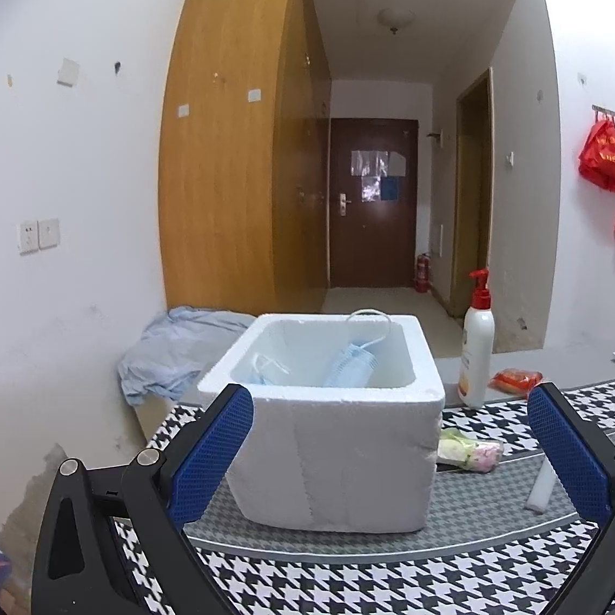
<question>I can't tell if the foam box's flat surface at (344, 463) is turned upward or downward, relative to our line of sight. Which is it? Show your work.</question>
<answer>Normal (right, down, forward): x=-0.17, y=0.31, z=-0.94
Result: Downward</answer>
